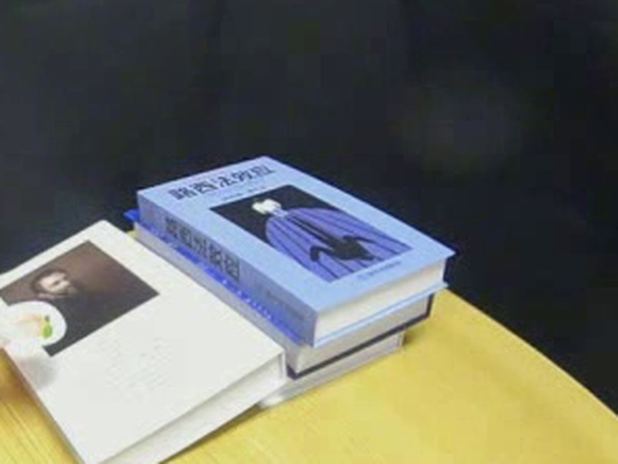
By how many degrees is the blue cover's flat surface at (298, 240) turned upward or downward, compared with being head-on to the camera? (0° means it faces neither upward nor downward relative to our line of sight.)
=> up by 61 deg
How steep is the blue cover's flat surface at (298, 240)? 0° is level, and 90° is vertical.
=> 3 deg
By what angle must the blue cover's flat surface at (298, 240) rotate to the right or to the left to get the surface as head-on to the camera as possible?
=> turn it left by 6 deg
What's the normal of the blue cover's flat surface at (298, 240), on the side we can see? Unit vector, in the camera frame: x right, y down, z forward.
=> [0.06, -0.88, -0.47]
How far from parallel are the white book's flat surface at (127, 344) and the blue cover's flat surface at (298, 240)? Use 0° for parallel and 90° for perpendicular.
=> 12 deg
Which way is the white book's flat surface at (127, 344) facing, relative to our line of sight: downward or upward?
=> up
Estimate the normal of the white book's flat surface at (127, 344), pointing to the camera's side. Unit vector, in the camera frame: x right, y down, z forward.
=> [-0.10, -0.81, -0.58]
